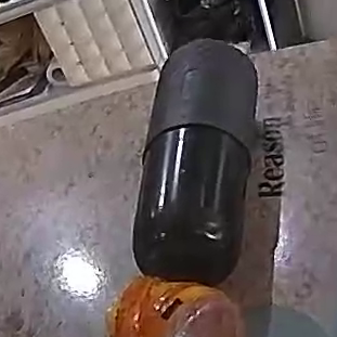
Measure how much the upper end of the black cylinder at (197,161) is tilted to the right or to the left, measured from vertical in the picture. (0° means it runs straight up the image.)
6 deg right
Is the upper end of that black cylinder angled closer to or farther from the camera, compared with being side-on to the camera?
farther
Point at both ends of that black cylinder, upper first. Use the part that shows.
(212,40) and (186,282)
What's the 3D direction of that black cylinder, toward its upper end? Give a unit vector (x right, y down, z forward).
(0.10, -0.79, 0.60)
